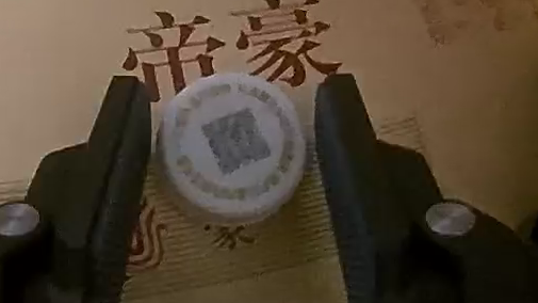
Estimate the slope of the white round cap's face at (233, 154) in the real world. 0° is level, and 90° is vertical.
9°.
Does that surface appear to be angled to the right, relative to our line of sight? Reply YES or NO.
YES
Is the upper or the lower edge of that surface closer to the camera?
Lower.
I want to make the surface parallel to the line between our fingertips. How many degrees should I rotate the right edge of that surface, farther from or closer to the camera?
Turn it closer to the camera by 7°.
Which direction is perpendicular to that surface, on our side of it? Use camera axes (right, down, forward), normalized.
[0.19, -0.23, -0.96]
